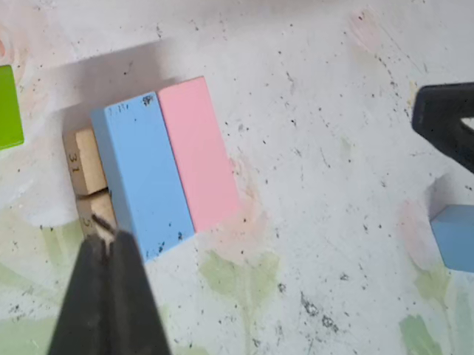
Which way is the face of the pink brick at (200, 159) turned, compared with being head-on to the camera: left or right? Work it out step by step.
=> Normal (right, down, forward): (0.67, -0.03, -0.74)
Result: Right.
